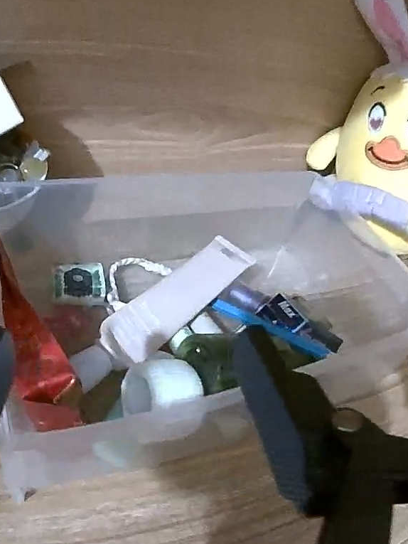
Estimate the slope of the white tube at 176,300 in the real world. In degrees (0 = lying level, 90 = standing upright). 8 deg.
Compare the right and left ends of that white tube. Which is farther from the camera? Right.
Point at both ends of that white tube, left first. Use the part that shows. 109,356 and 242,243
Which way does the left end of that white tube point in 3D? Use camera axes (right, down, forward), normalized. [-0.62, 0.53, -0.58]
